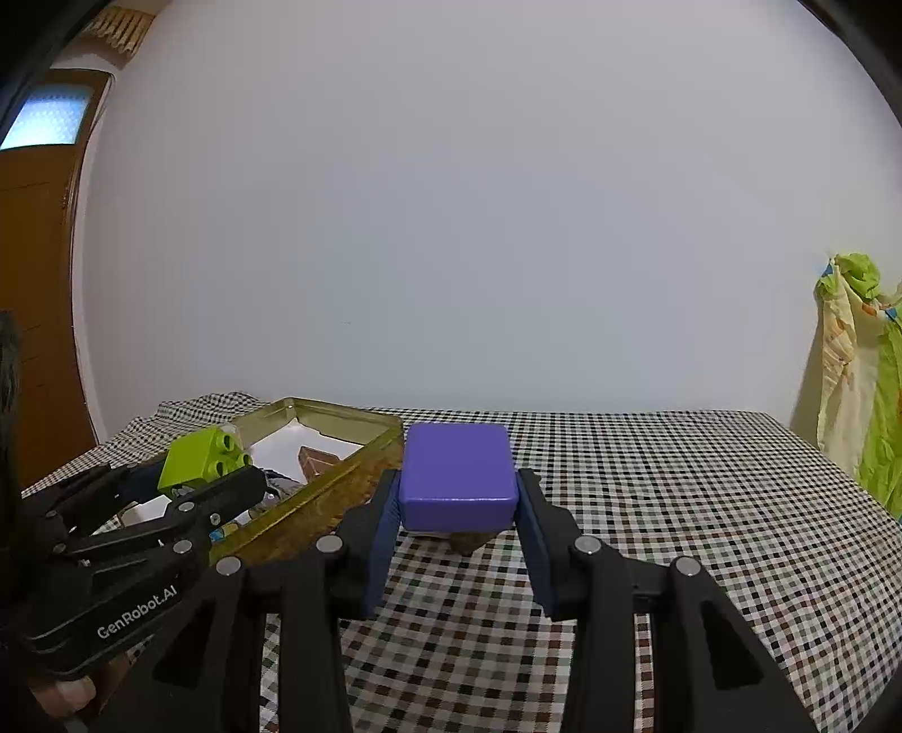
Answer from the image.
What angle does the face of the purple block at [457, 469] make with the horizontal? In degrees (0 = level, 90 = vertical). 20°.
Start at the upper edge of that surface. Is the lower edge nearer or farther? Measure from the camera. Nearer.
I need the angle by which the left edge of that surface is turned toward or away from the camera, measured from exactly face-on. Away from the camera by 1°.
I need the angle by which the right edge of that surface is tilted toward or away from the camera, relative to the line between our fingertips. Toward the camera by 1°.
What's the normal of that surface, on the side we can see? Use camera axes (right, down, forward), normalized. (-0.02, -0.83, -0.56)
